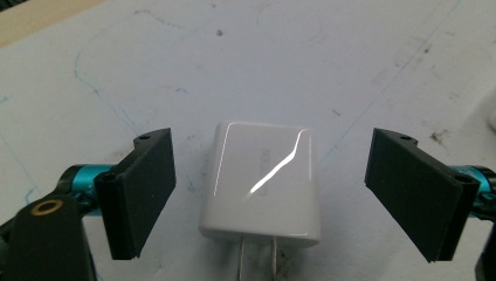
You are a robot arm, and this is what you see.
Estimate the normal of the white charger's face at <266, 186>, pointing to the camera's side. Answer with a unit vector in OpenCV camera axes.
(0.02, -0.48, -0.88)
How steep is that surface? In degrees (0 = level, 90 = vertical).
1°
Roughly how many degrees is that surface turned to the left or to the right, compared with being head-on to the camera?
right by 5°
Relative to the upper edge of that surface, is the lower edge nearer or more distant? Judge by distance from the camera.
nearer
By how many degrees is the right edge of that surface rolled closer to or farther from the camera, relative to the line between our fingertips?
farther by 1°
